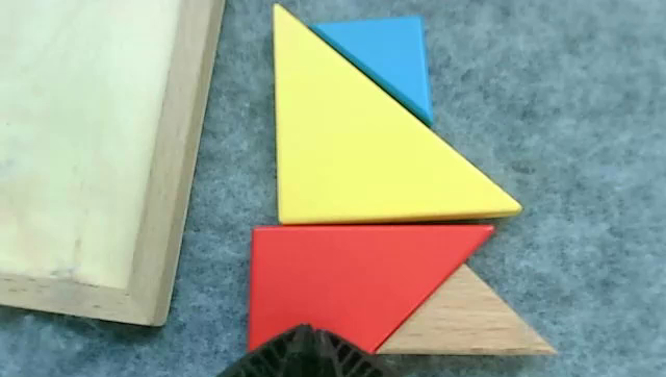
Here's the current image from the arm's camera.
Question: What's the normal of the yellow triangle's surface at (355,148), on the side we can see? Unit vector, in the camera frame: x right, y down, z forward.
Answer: (-0.08, -0.28, -0.96)

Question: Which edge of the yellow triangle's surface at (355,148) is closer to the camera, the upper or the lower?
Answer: The lower edge

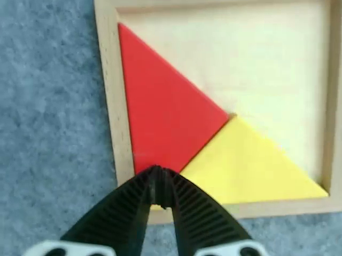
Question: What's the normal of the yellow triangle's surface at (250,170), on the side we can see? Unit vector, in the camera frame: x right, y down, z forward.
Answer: (-0.01, 0.21, -0.98)

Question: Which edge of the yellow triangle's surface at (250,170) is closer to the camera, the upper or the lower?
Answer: The upper edge

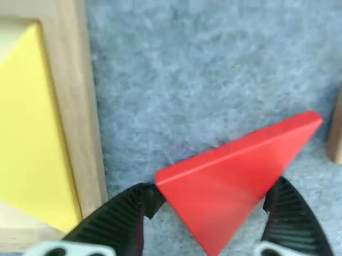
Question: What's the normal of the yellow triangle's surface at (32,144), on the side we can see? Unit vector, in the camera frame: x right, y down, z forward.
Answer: (0.01, 0.54, -0.84)

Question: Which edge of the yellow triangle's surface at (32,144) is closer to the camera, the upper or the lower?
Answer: The upper edge

